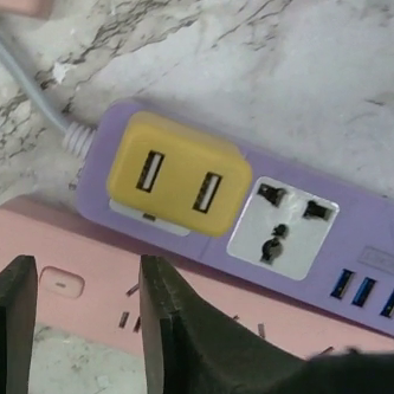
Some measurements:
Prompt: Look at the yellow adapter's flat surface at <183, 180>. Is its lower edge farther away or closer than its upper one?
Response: farther away

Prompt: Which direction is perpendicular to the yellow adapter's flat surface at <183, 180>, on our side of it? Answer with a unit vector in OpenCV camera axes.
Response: x=0.11, y=0.32, z=-0.94

